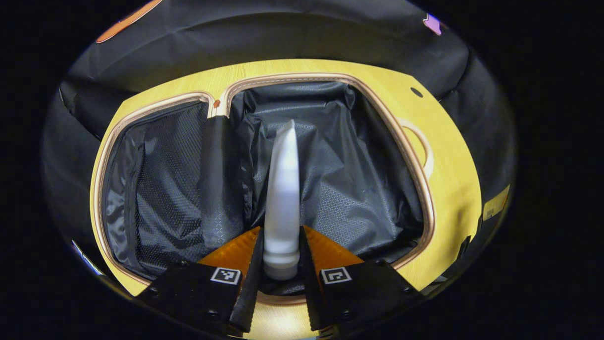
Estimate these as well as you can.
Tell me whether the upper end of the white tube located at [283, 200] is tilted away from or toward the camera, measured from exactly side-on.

Away from the camera.

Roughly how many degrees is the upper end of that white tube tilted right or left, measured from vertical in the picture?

3 degrees right.

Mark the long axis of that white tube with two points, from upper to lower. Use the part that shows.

[288, 119] and [279, 281]

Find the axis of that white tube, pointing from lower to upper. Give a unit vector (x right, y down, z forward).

[-0.01, -0.88, 0.48]

